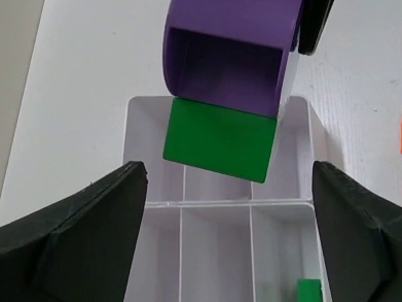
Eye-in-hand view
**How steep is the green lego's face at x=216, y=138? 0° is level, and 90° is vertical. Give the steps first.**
Normal (right, down, forward): [-0.25, 0.16, -0.95]
Up: [-0.47, -0.28, -0.83]
Result: 29°

